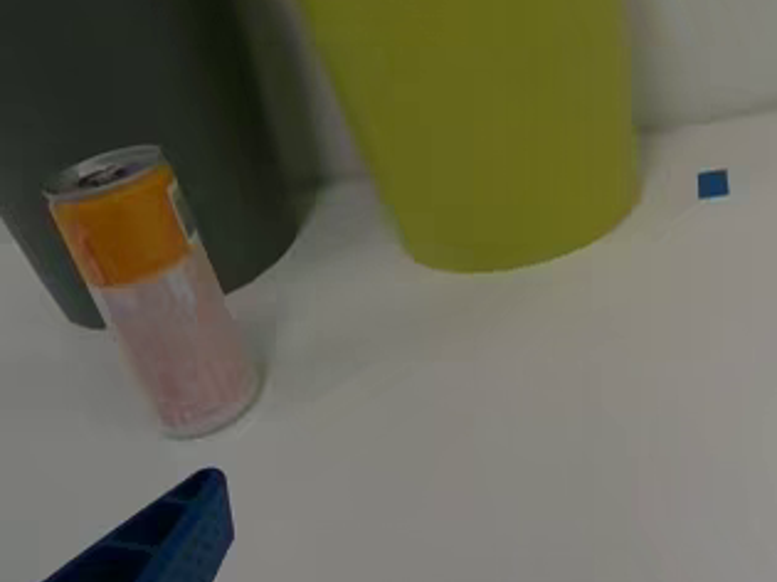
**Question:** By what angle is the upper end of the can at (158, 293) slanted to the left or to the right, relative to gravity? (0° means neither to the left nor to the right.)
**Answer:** 0°

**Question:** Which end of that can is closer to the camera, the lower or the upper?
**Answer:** the upper end

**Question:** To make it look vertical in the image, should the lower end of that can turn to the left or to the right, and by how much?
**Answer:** turn it 24° to the left

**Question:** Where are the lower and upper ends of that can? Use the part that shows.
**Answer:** (218, 427) and (96, 155)

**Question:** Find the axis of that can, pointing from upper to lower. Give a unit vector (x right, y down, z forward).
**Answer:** (0.28, 0.85, 0.45)

